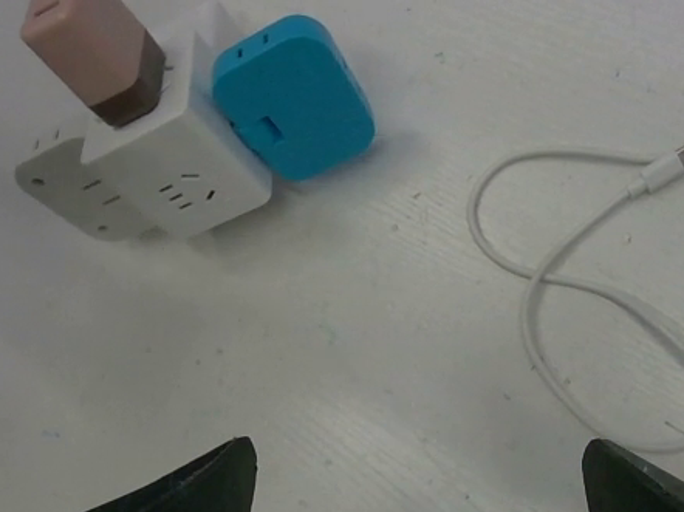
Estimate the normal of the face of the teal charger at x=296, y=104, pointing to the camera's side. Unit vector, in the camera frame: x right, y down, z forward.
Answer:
(0.09, 0.75, -0.65)
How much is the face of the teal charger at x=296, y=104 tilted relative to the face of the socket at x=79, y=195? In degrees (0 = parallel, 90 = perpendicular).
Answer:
2 degrees
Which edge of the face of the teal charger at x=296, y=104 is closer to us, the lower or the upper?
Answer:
the upper edge
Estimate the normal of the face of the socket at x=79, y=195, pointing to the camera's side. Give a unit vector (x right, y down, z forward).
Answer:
(0.09, 0.78, -0.62)
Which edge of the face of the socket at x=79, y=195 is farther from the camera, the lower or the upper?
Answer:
the lower edge
